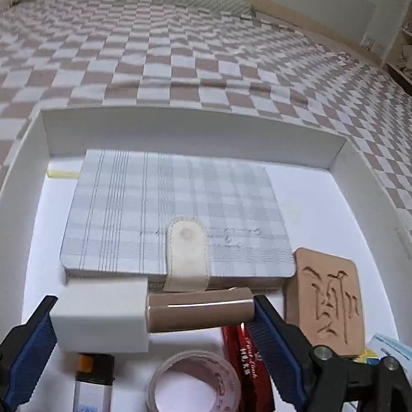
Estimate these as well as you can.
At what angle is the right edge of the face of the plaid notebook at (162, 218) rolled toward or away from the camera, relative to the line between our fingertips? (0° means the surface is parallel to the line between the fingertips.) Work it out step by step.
Normal (right, down, forward): x=0.25, y=-0.62, z=-0.75
Line between the fingertips: x=0.98, y=0.02, z=0.21
Result: away from the camera by 4 deg

